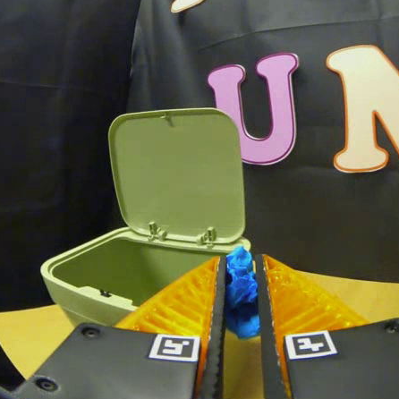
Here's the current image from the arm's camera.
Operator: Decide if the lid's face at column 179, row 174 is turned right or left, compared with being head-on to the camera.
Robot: Left.
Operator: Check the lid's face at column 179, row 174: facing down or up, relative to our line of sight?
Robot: Down.
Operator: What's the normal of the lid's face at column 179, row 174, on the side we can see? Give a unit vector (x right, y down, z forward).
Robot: x=-0.32, y=0.36, z=-0.88
